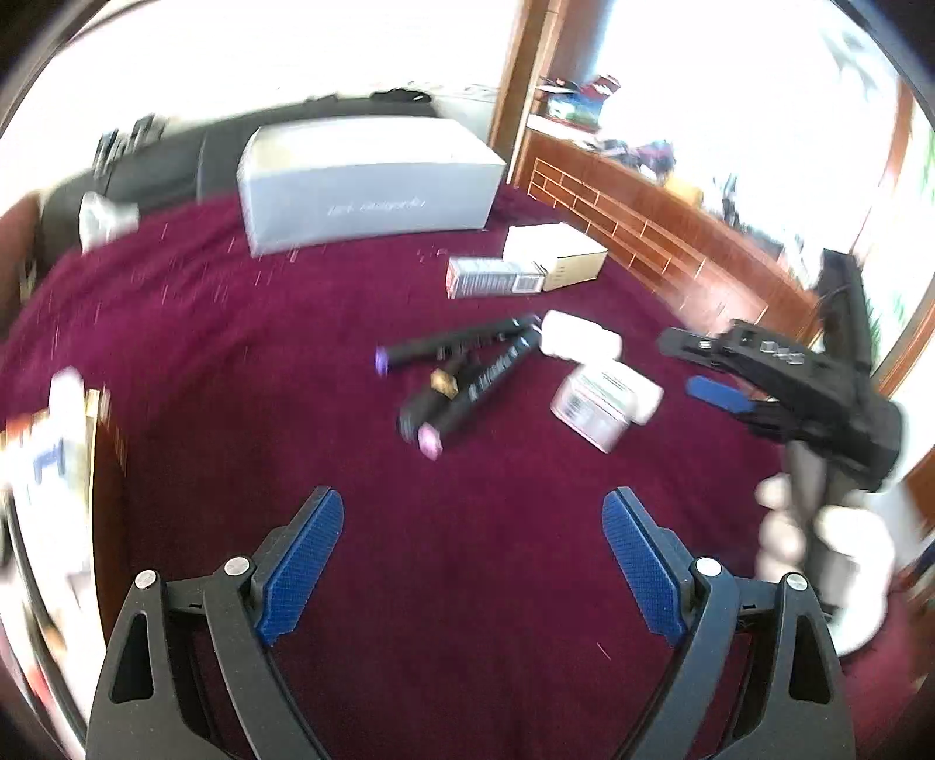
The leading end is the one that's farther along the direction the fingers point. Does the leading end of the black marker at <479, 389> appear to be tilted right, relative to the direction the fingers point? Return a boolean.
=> True
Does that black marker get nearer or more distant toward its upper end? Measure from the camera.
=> More distant.
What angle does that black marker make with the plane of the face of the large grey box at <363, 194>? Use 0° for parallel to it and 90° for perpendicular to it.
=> 31 deg.
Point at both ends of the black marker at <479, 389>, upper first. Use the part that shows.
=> <538, 329> and <420, 450>
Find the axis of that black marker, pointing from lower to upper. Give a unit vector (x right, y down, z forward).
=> [0.55, -0.52, 0.66]
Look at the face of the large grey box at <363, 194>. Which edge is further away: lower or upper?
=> Lower.
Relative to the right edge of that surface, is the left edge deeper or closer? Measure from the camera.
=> Closer.
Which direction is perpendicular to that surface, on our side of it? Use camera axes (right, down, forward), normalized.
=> [0.38, 0.79, -0.47]
